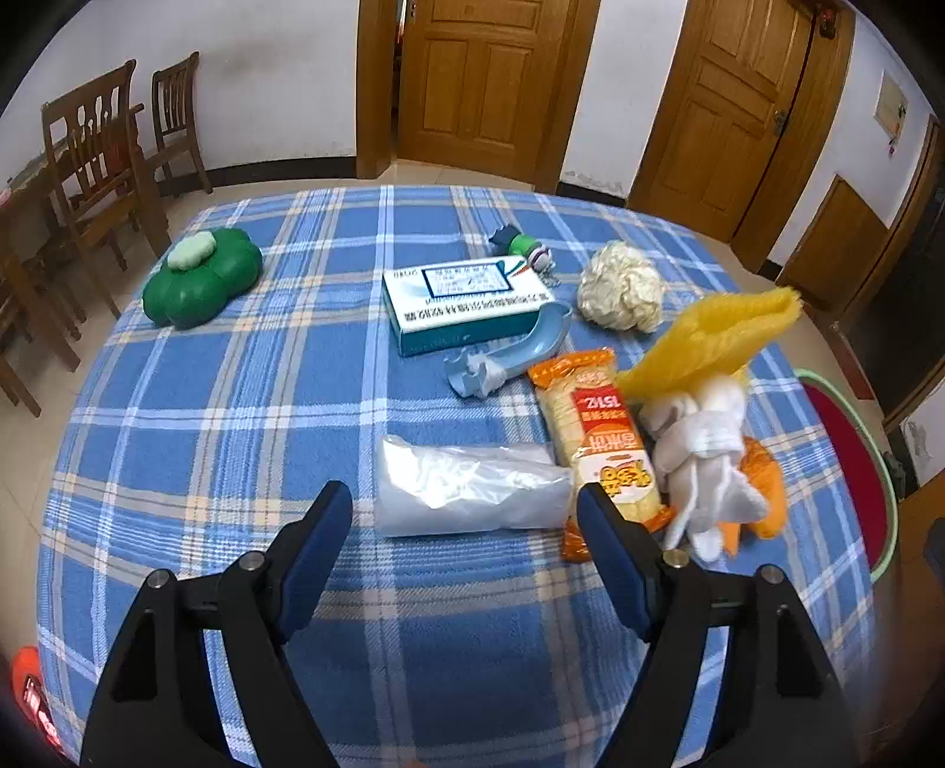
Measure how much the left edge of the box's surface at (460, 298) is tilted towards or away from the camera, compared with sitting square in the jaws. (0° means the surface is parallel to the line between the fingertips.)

6° towards the camera

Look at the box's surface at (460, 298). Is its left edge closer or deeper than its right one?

closer

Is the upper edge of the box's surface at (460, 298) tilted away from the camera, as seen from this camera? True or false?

true

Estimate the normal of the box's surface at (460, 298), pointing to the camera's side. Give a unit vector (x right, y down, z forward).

(0.13, -0.57, -0.81)

